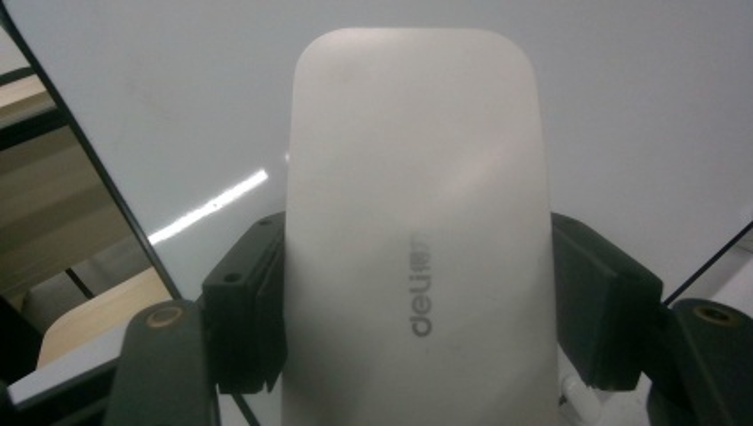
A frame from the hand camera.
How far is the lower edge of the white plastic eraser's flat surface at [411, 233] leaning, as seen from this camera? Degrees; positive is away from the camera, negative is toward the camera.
-6

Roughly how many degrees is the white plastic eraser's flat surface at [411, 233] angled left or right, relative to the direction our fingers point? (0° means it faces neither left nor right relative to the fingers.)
right by 1 deg

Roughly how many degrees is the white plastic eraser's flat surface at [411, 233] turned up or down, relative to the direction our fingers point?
up by 27 deg

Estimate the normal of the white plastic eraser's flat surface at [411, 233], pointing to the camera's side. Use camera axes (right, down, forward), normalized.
x=0.01, y=-0.16, z=-0.99

